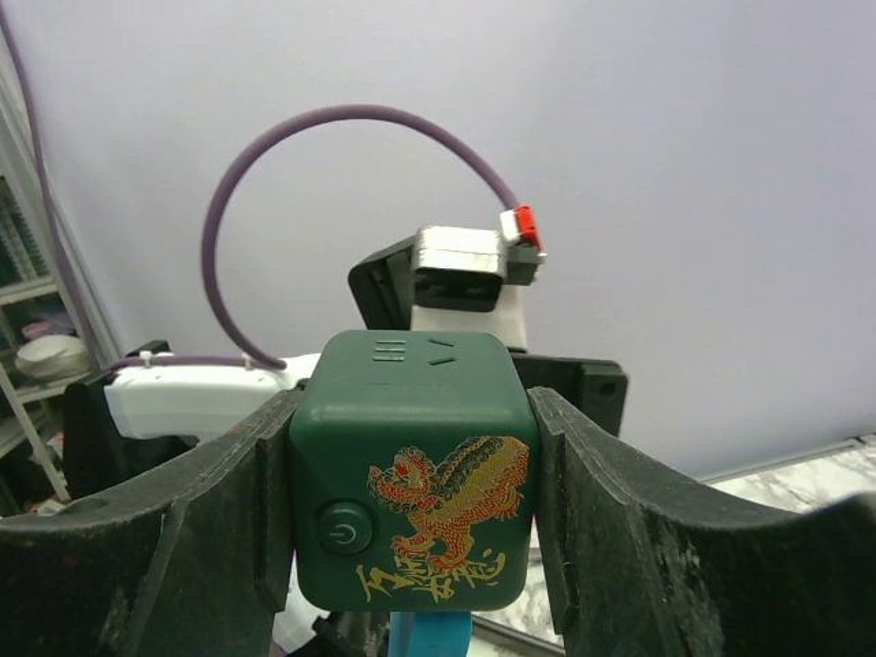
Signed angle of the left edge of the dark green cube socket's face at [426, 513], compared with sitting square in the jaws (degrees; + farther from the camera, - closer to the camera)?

-1

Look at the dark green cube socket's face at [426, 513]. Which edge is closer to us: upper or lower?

The upper edge.

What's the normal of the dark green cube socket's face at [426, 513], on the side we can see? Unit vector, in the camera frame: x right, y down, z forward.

(0.01, 0.21, -0.98)

